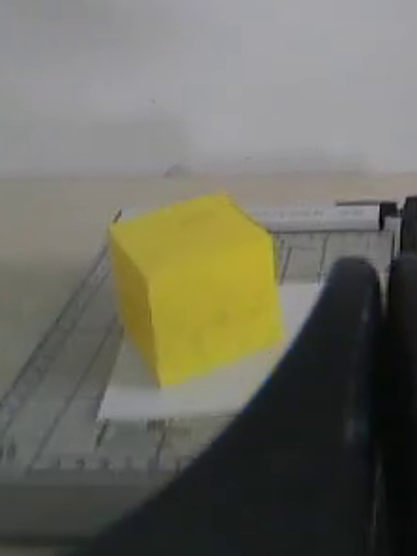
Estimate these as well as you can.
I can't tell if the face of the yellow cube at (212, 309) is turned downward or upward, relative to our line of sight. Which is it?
down
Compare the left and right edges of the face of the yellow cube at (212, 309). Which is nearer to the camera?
left
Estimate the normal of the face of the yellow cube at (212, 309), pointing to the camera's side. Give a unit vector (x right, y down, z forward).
[0.39, 0.46, -0.80]
